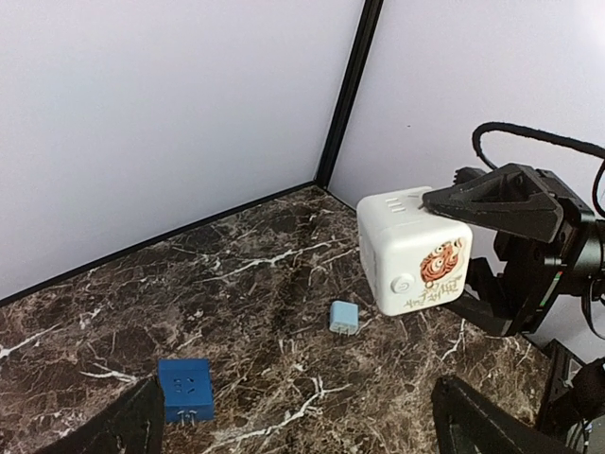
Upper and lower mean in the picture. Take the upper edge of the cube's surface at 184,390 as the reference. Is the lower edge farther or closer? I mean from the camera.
Closer.

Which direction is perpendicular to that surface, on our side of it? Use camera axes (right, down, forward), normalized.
x=0.21, y=-0.78, z=-0.59

